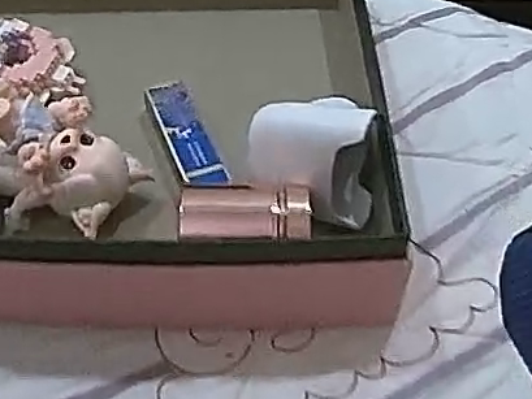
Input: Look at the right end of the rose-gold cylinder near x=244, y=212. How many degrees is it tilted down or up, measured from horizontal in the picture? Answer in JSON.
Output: {"direction": "up", "degrees": 1}
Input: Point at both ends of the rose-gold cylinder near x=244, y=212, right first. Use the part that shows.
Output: x=311, y=211 and x=177, y=212
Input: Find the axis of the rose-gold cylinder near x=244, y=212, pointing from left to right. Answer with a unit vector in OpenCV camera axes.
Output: x=1.00, y=-0.01, z=0.01
